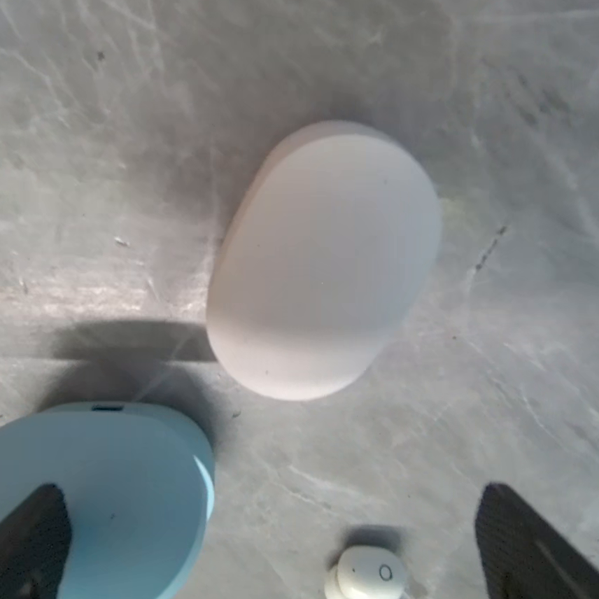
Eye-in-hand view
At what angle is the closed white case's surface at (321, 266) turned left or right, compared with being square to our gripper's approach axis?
1° left.

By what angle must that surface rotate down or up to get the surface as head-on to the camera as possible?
Turn it 25° up.

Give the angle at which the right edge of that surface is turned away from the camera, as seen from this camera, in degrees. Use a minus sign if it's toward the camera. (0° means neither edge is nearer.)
6

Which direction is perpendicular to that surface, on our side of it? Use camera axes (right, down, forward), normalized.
[0.05, 0.48, -0.88]

